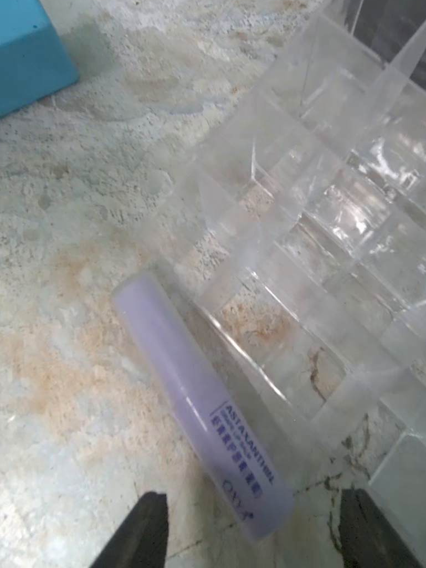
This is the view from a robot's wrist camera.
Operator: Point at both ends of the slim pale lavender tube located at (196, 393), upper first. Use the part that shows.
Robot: (130, 277) and (275, 530)
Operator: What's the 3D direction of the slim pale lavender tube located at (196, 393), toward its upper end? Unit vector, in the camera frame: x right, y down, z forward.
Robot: x=-0.55, y=-0.83, z=0.13
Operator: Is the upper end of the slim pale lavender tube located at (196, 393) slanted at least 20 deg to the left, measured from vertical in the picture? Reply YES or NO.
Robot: YES
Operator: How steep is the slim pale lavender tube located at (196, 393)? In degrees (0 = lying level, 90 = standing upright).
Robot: 0 deg
